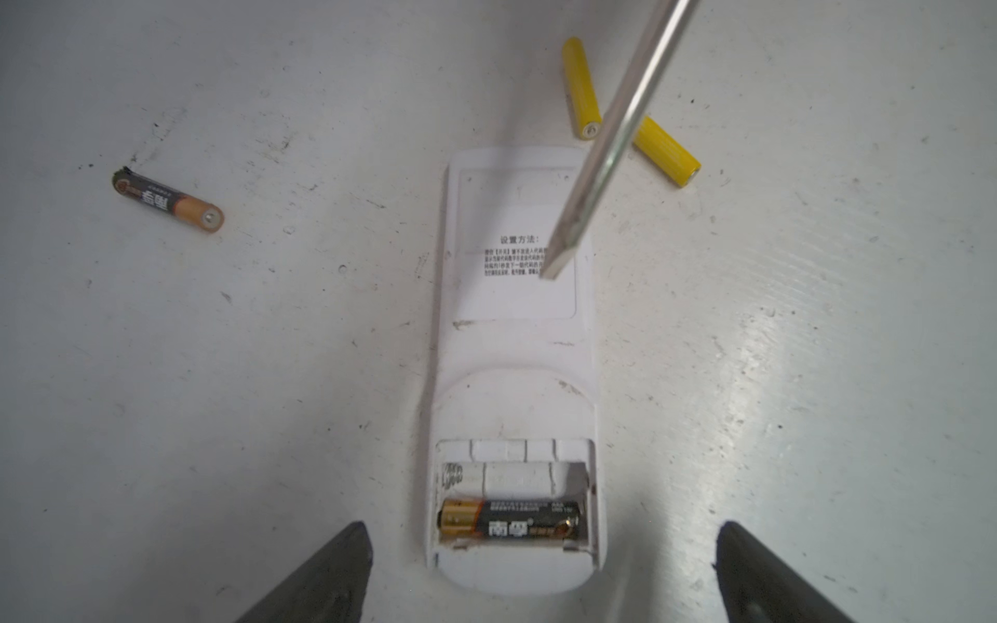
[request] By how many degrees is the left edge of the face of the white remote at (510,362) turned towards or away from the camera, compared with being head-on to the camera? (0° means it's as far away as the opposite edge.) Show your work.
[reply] Normal (right, down, forward): (-0.13, -0.33, -0.93)
Result: 6° away.
